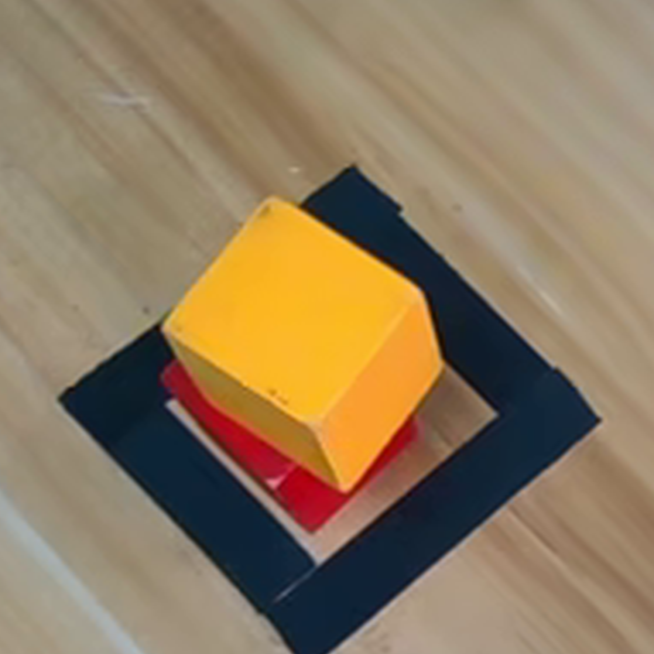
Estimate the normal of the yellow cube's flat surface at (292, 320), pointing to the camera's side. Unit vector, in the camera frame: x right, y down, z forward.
(-0.20, -0.42, -0.89)
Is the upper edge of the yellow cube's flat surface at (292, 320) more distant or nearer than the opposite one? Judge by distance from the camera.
more distant
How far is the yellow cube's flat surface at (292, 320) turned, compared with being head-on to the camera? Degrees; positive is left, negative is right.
14
